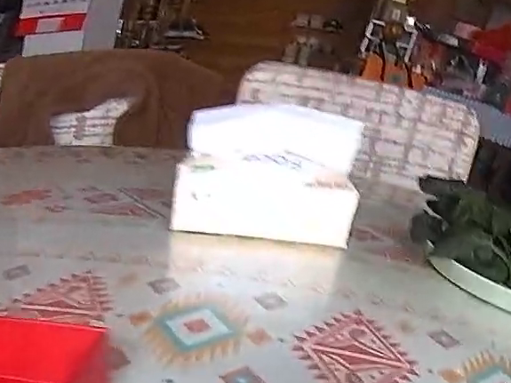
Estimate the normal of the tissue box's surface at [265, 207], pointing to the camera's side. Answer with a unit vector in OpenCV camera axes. x=0.00, y=0.24, z=-0.97
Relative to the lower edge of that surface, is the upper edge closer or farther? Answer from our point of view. closer
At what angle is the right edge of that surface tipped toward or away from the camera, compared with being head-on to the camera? away by 1 degree
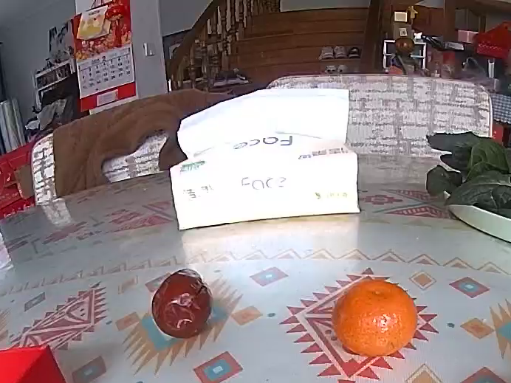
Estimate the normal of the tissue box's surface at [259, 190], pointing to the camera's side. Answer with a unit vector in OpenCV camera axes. x=-0.10, y=0.24, z=-0.97
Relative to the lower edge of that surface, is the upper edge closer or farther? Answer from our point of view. closer
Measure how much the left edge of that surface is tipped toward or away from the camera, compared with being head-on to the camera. away by 5 degrees
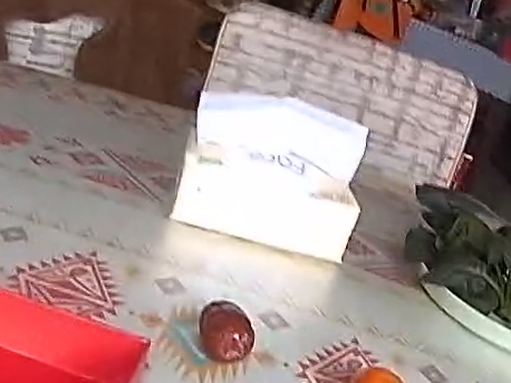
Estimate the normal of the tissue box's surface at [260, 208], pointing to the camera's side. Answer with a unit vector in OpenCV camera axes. x=0.05, y=0.35, z=-0.93
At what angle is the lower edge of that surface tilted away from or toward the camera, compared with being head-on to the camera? away by 22 degrees
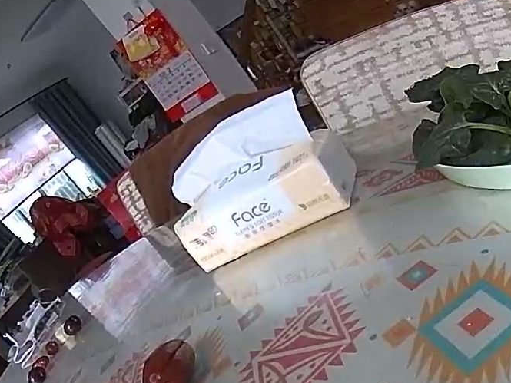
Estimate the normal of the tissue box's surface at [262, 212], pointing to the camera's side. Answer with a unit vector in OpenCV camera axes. x=-0.27, y=0.37, z=-0.89
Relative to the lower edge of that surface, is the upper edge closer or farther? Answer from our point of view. closer
